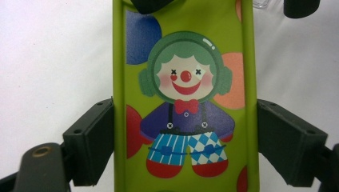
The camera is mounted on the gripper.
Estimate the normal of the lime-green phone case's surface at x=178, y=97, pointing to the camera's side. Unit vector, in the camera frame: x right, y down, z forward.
(0.01, -0.03, -1.00)
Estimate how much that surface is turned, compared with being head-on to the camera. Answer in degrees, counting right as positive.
4
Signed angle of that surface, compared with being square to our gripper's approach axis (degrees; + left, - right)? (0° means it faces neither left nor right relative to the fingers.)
-1
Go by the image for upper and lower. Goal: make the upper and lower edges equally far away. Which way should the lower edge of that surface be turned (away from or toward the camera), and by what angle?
turn it 1 deg away from the camera
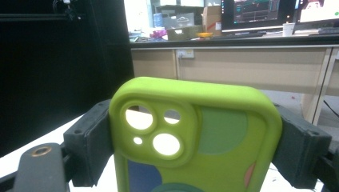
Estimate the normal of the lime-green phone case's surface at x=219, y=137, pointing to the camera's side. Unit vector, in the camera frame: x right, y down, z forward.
(-0.12, 0.30, -0.95)
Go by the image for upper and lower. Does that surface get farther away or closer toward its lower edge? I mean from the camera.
farther away
